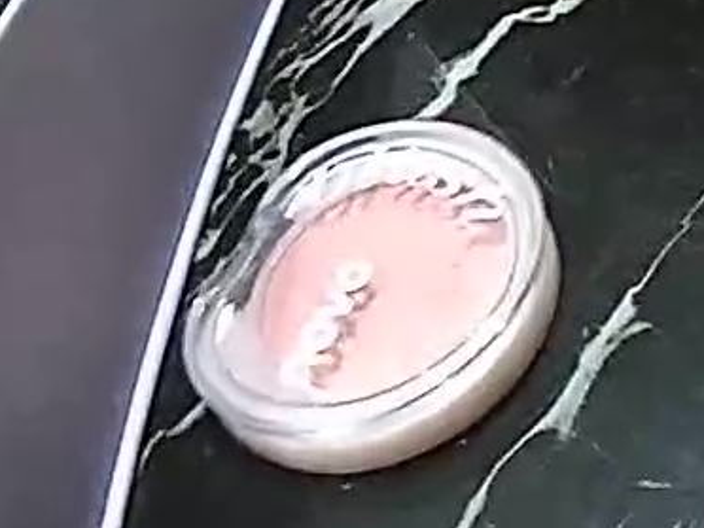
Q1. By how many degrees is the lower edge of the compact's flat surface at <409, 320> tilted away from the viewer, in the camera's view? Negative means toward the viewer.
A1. -37

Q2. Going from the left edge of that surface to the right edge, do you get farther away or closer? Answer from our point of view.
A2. closer

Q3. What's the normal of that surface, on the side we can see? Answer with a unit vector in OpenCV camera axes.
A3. x=-0.34, y=-0.61, z=-0.71

